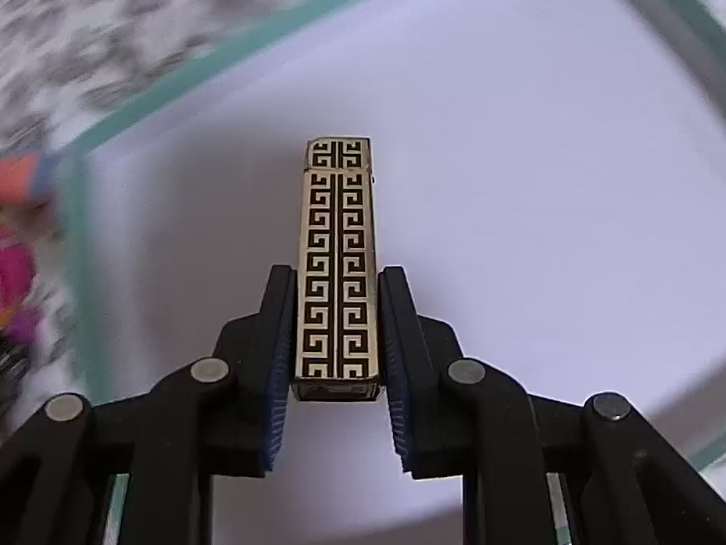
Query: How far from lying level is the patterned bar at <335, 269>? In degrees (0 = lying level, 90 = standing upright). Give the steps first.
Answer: Ends: upper <336, 136>; lower <334, 402>
Axis, lower to upper (right, down, forward): [-0.03, -0.83, 0.56]
Up: [-0.27, -0.21, -0.94]
Result: 20 degrees
